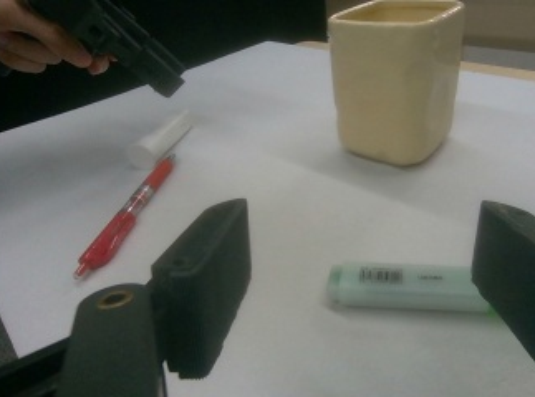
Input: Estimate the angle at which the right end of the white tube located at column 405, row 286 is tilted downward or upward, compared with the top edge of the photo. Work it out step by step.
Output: Ends: right column 488, row 288; left column 328, row 284
Result: 1 deg down
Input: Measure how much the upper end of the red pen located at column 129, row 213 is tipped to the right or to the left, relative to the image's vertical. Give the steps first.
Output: Ends: upper column 173, row 155; lower column 79, row 280
Result: 37 deg right
